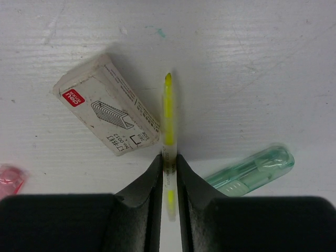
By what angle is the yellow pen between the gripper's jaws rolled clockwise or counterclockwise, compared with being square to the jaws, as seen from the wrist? 1° counterclockwise.
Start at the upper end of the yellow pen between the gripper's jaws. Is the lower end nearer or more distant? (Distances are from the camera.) More distant.
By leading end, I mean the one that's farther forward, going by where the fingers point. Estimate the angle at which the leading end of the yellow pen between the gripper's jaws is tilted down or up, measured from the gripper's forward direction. 75° up.
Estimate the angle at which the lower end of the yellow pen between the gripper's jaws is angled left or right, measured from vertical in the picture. 1° right.
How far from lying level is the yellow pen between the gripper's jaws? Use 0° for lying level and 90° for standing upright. 4°.
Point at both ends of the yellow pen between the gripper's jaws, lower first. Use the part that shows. column 171, row 220 and column 167, row 73
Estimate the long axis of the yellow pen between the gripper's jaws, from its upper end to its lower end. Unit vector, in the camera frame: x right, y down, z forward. x=0.02, y=0.83, z=0.56
